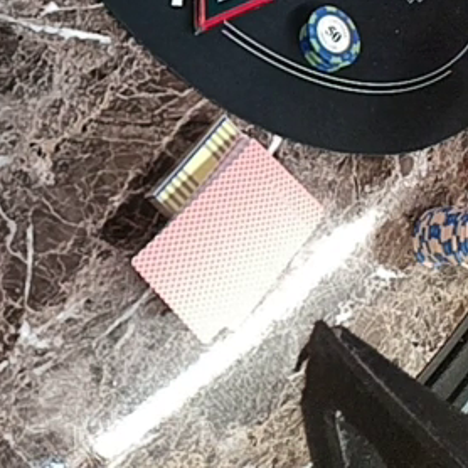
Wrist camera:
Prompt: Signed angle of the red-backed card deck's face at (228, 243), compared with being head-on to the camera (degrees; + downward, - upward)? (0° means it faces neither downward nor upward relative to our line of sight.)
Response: 0

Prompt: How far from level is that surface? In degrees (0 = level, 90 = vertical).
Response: 1 degree

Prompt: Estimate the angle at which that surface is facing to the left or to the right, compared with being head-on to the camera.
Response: 23 degrees right

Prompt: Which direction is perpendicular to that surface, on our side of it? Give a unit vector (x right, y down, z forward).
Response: x=0.41, y=-0.01, z=-0.91

